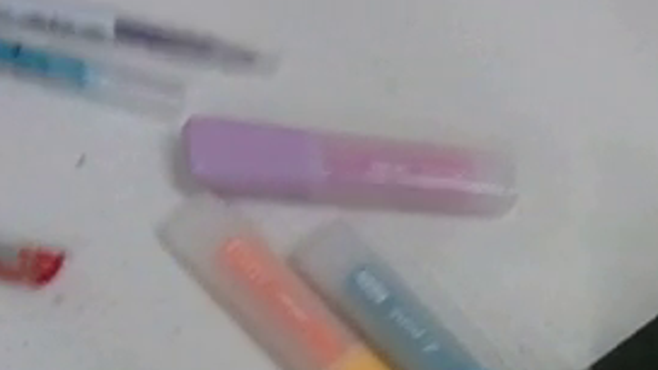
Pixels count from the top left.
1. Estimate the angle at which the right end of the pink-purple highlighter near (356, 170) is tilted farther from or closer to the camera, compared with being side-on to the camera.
farther by 8°
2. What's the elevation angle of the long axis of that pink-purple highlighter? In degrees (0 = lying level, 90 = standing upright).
2°
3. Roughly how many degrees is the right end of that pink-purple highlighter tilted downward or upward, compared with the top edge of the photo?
down by 6°
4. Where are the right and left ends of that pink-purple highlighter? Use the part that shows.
(514, 186) and (183, 153)
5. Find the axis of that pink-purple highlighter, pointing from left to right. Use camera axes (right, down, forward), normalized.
x=0.99, y=0.04, z=0.11
